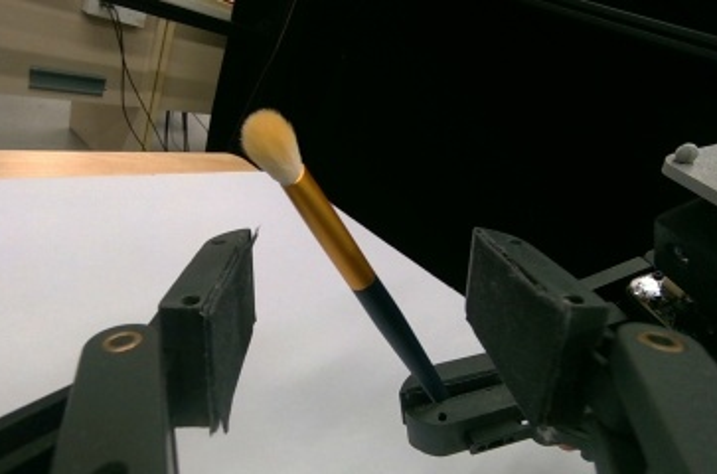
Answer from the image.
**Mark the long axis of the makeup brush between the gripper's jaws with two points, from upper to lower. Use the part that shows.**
<250, 115> and <444, 399>

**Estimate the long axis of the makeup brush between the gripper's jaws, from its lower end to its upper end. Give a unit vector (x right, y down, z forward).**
[-0.42, -0.66, -0.62]

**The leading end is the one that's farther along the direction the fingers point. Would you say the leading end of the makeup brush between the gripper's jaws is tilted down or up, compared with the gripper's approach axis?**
Down

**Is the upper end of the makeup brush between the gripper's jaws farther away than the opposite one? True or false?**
False

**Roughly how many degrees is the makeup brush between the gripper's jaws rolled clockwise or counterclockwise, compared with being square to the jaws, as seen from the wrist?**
Counterclockwise by 30°

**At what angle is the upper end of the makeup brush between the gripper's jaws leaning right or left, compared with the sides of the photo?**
Left by 34°

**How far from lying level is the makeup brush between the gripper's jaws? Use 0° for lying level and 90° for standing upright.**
40°

